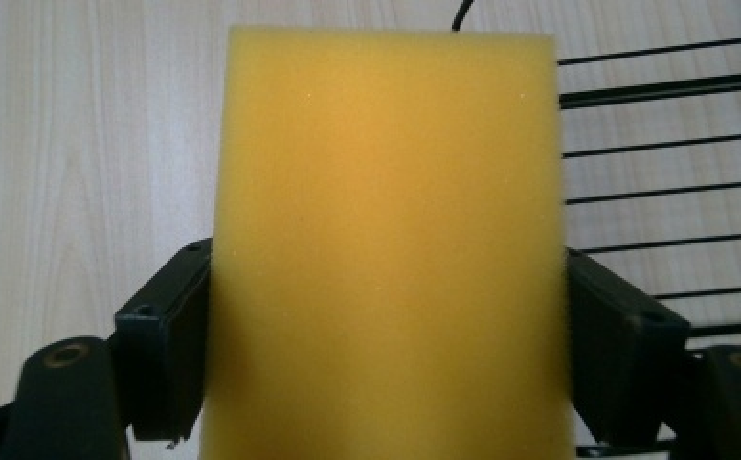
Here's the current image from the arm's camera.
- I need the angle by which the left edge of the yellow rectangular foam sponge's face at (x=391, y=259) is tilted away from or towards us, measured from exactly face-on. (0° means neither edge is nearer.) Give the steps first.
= Normal (right, down, forward): x=0.08, y=-0.07, z=-0.99
Result: 7 degrees towards
